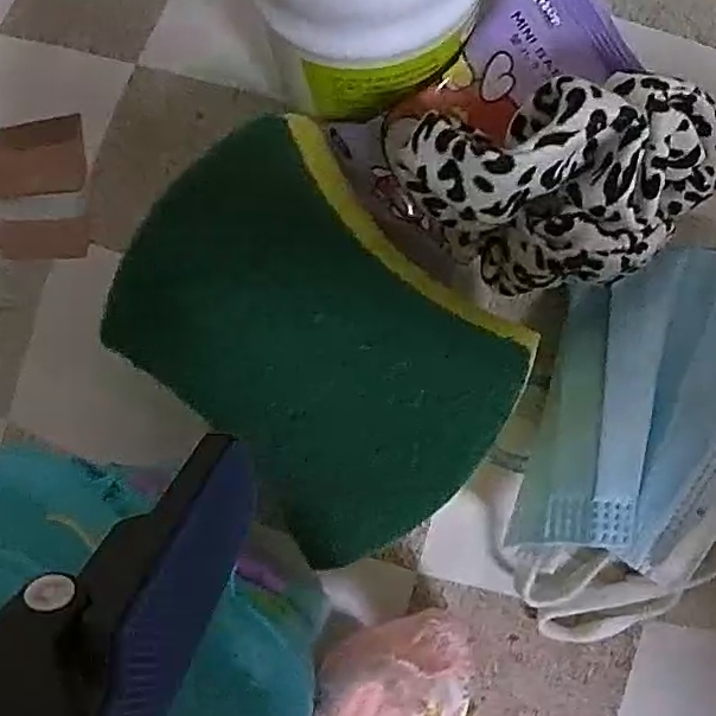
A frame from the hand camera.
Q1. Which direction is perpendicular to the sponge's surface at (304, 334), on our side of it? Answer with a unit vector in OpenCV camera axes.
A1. (-0.15, 0.07, -0.99)

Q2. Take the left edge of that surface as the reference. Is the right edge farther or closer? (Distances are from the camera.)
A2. closer

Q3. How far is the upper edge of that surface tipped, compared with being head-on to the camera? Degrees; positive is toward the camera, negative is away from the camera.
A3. 2

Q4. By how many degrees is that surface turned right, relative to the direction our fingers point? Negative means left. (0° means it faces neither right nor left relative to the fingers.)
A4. 1

